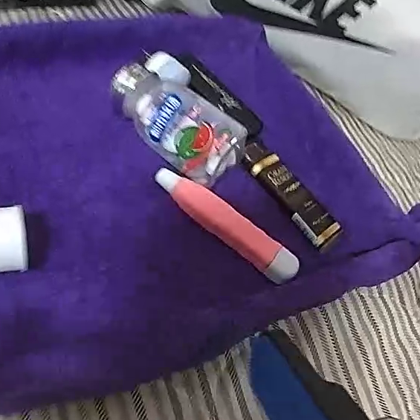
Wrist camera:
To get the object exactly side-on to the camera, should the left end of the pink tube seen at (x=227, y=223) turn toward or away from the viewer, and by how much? turn it 4 deg toward the viewer
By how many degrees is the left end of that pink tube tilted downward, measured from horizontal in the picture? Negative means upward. -38
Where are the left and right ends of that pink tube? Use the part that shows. (x=158, y=172) and (x=294, y=277)
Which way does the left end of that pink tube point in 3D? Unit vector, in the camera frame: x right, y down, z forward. x=-0.80, y=-0.59, z=0.12
